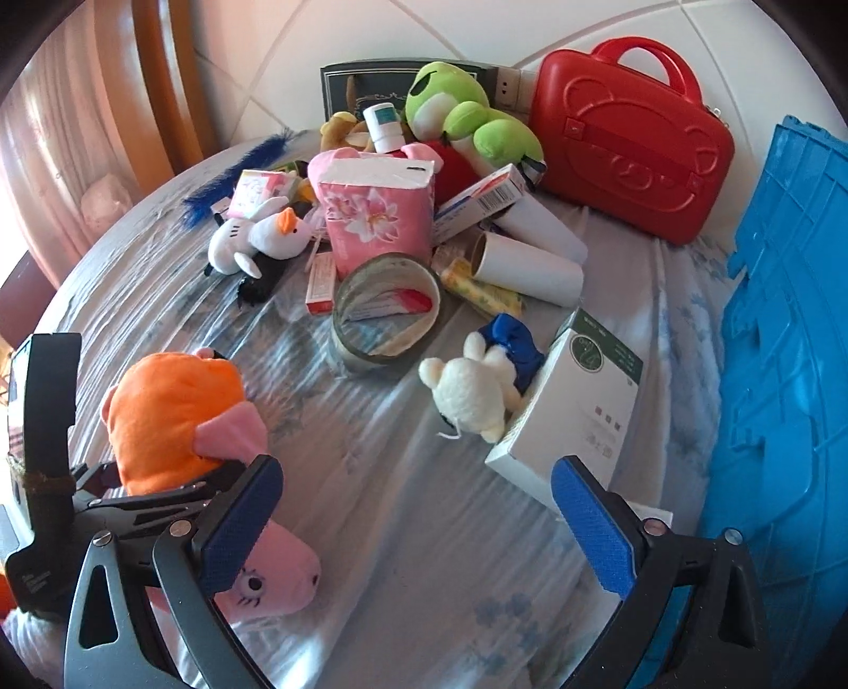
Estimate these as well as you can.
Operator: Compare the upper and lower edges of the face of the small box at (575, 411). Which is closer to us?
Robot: The lower edge
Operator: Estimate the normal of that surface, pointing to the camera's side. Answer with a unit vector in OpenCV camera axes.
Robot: x=0.03, y=-0.59, z=-0.81
